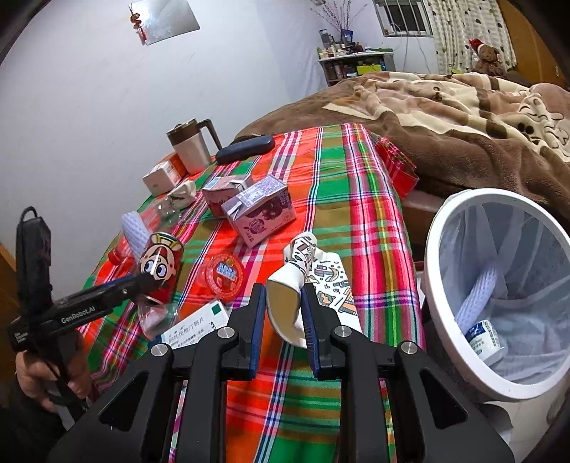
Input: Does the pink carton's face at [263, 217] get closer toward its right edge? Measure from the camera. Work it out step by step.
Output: Normal (right, down, forward): [0.55, 0.48, -0.68]
Result: No.
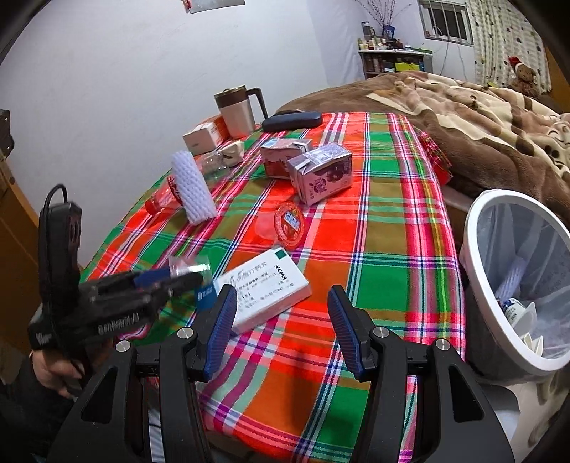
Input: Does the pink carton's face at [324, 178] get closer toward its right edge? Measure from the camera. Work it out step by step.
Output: Normal (right, down, forward): [0.45, 0.61, -0.66]
Result: No.
